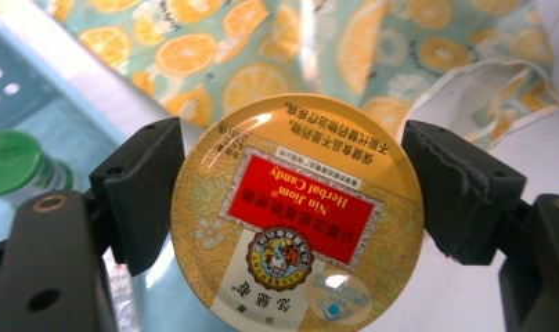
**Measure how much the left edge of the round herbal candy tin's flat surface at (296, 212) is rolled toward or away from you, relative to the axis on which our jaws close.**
1 degree away from me

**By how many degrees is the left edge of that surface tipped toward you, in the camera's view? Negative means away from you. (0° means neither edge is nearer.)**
4

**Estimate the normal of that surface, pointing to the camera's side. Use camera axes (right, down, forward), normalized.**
(0.01, -0.03, -1.00)

